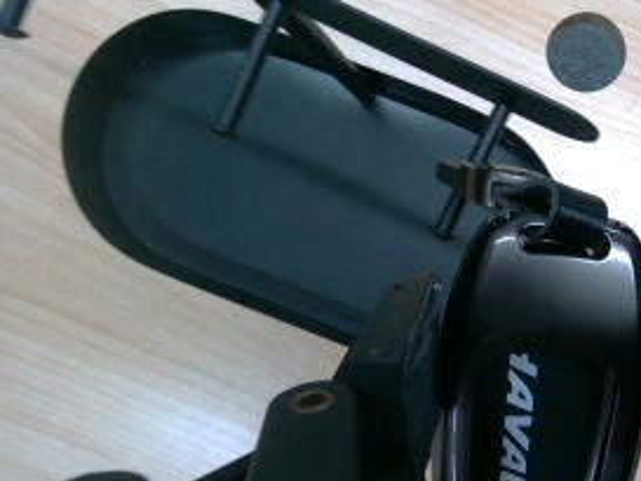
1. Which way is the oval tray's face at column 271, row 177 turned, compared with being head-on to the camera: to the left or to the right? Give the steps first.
Normal (right, down, forward): x=-0.33, y=-0.03, z=-0.94
Result: left
